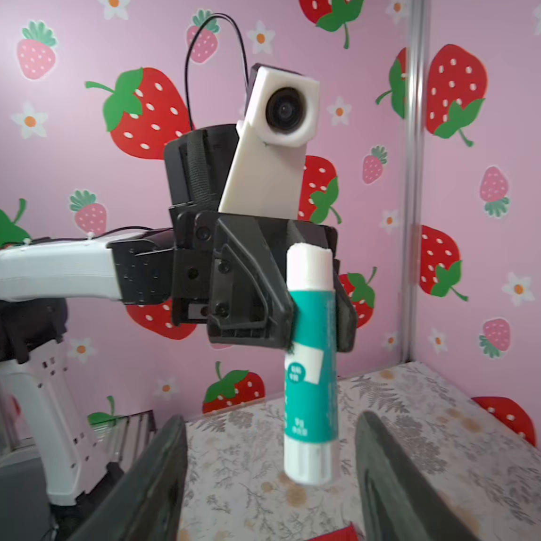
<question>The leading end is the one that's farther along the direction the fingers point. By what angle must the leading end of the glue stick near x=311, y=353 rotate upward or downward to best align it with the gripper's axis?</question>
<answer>turn it 51° downward</answer>
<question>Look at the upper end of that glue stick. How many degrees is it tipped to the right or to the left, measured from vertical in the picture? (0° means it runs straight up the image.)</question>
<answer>1° to the right</answer>
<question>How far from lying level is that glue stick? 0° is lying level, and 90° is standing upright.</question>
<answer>63°</answer>
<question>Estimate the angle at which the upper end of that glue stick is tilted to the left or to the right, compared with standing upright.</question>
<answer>3° to the right</answer>
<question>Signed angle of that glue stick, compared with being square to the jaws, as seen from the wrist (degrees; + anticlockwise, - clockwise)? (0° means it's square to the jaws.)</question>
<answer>-2</answer>
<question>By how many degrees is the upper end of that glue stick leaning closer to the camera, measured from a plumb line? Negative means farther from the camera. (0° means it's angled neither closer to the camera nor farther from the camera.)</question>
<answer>-27</answer>
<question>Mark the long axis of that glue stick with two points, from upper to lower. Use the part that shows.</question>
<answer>x=312, y=243 and x=310, y=485</answer>
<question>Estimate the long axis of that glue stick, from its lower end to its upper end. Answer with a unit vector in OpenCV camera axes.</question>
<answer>x=0.04, y=-0.98, z=0.17</answer>
